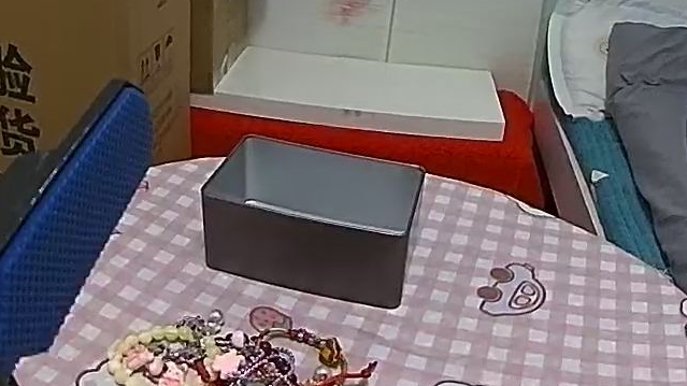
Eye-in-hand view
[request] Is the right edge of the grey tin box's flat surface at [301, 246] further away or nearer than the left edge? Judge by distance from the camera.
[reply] nearer
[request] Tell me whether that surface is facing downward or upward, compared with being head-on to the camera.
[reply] downward
